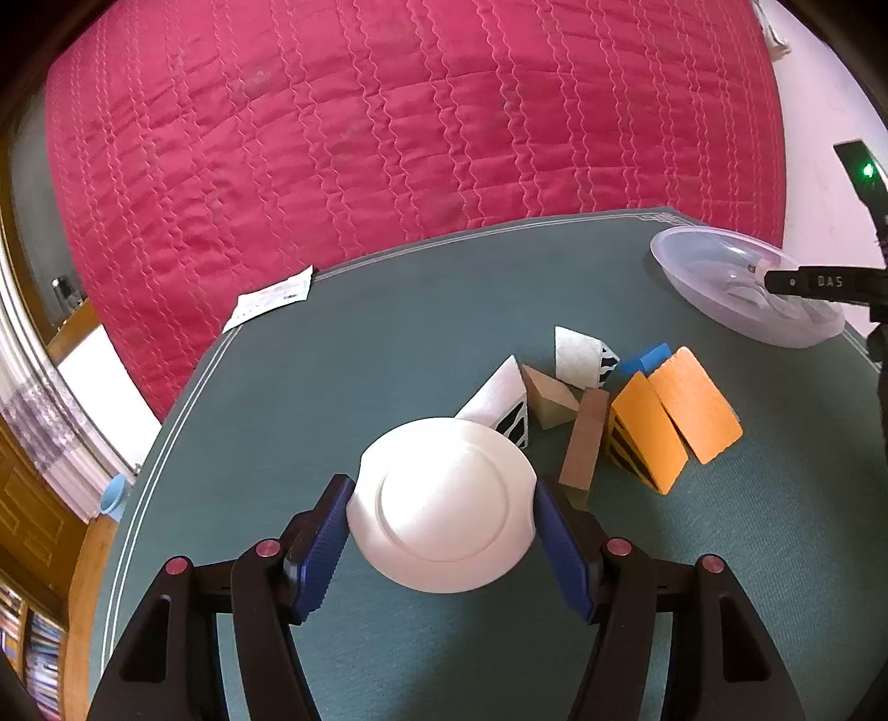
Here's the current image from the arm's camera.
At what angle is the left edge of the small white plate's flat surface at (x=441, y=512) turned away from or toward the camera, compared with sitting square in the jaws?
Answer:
0 degrees
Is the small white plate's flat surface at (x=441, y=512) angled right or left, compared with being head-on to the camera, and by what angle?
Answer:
0 degrees
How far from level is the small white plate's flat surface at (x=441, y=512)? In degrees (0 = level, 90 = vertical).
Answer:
16 degrees
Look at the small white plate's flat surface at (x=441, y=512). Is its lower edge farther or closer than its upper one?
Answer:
Closer
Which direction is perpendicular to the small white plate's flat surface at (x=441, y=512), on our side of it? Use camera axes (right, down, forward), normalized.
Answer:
x=0.00, y=-0.68, z=-0.73
